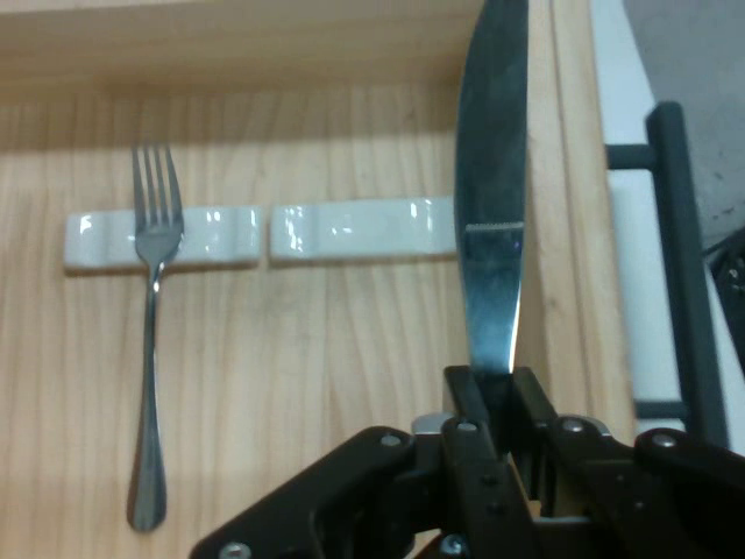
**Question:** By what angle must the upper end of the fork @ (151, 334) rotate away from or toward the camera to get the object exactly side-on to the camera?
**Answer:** Turn it toward the camera by 6 degrees

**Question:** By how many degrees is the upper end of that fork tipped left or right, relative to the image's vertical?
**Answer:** Right by 2 degrees

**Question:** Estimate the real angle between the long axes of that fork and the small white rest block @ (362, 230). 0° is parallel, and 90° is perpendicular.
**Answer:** 88 degrees

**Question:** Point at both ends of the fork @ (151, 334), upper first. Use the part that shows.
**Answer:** (156, 146) and (144, 531)

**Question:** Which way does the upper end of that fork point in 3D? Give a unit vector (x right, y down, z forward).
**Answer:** (-0.02, -0.98, 0.17)

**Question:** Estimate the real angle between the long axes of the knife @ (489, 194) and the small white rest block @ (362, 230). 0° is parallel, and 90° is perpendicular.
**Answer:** 88 degrees

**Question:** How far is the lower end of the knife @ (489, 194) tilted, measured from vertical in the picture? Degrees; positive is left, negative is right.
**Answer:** -1

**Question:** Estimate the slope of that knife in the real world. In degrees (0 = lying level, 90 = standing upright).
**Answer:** 22 degrees

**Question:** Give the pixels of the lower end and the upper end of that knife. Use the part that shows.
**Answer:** (492, 374) and (487, 0)

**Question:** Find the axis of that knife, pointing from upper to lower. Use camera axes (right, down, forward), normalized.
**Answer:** (0.04, 0.99, 0.14)

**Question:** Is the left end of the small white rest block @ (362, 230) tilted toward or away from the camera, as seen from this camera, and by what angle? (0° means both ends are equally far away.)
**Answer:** Away by 4 degrees

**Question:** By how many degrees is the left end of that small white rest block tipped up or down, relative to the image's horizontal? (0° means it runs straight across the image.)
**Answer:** Down by 4 degrees

